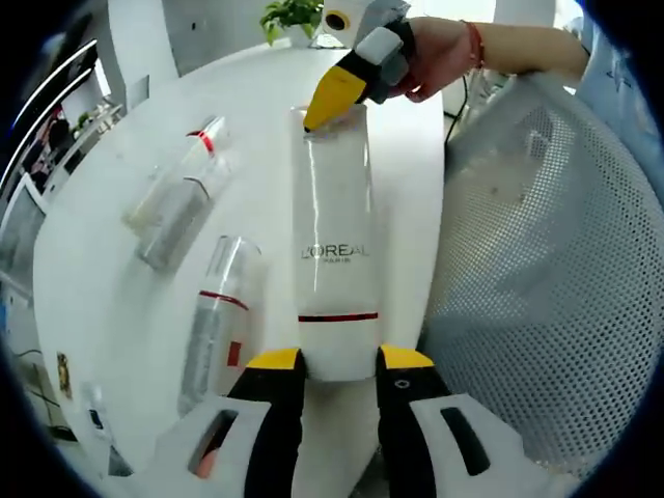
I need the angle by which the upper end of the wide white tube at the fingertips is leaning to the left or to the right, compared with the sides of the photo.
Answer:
2° left.
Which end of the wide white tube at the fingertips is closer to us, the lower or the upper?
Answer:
Lower.
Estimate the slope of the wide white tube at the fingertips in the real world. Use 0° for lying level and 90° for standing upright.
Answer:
20°.
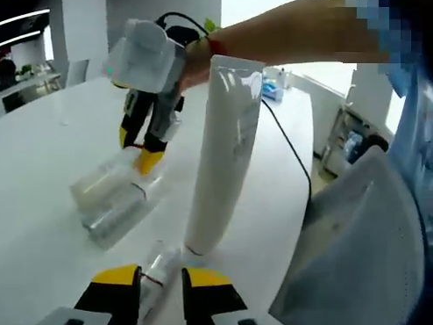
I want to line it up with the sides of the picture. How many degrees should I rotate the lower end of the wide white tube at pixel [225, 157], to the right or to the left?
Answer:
Turn it 12° right.
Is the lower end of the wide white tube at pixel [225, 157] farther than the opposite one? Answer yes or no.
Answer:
Yes.
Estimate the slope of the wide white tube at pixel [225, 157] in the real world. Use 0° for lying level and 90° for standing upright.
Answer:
88°.
